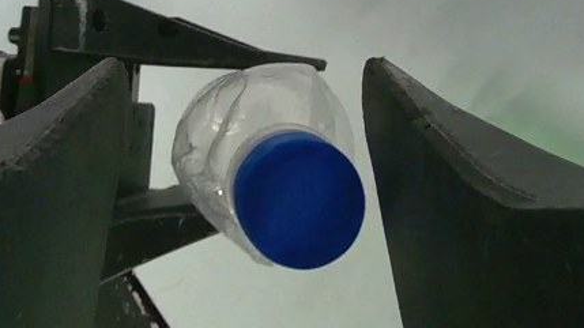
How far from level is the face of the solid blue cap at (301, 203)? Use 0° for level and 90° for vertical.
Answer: 39°.
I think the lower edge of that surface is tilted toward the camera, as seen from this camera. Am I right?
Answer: No.
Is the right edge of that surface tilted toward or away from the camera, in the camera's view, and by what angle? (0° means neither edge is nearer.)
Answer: 7° away from the camera.
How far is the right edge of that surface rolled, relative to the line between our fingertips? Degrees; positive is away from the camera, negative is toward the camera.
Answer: 2
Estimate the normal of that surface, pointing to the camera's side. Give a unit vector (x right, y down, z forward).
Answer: [0.11, 0.19, -0.98]
